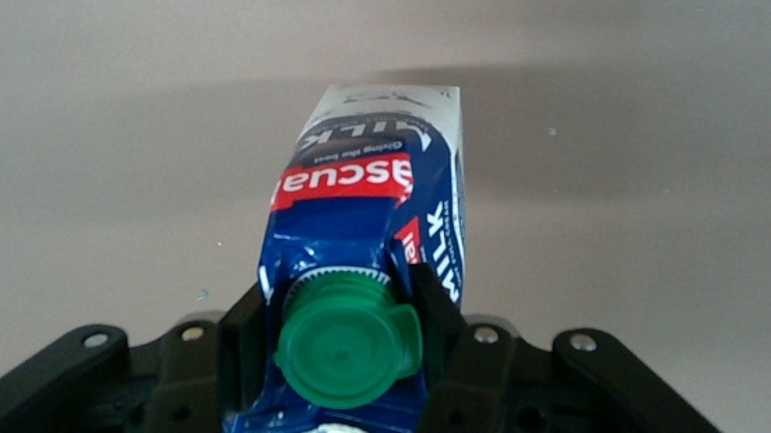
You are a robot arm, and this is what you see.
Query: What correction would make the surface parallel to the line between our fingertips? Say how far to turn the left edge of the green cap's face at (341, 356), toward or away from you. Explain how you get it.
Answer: Normal (right, down, forward): [-0.01, 0.27, -0.96]
Line between the fingertips: [1.00, -0.02, -0.01]
Result: turn it 1° toward me
